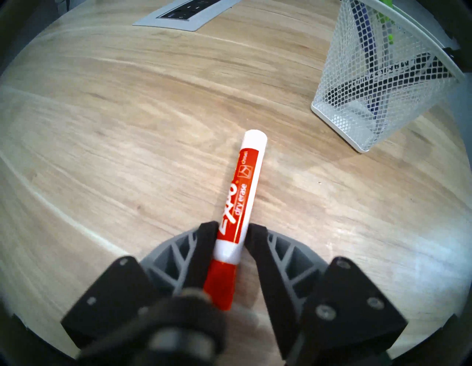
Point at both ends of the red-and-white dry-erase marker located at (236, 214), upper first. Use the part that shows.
(257, 130) and (213, 308)

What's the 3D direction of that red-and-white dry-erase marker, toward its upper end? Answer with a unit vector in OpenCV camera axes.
[0.24, -0.92, 0.31]

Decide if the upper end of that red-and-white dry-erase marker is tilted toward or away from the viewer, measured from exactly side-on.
Away from the viewer

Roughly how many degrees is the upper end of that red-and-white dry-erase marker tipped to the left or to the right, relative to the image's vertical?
To the right by 14 degrees

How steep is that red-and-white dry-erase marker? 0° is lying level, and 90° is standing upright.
7 degrees

